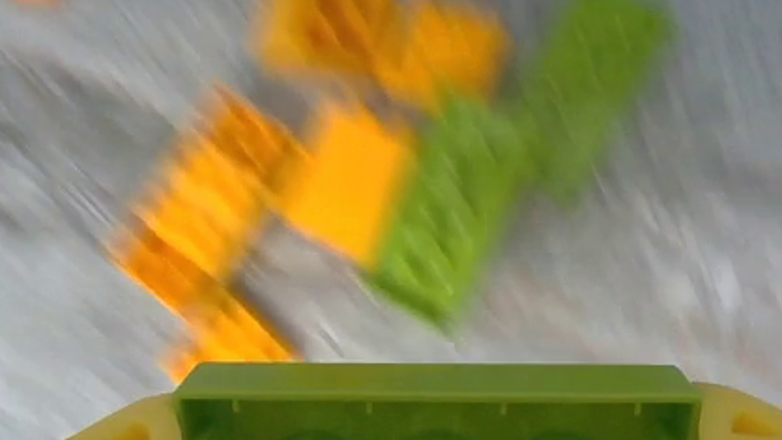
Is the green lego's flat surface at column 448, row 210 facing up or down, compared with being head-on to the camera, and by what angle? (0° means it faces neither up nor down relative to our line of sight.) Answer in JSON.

{"direction": "up", "degrees": 1}

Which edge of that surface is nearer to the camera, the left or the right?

the right edge

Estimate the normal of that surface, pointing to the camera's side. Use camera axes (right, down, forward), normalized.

[-0.32, 0.00, -0.95]

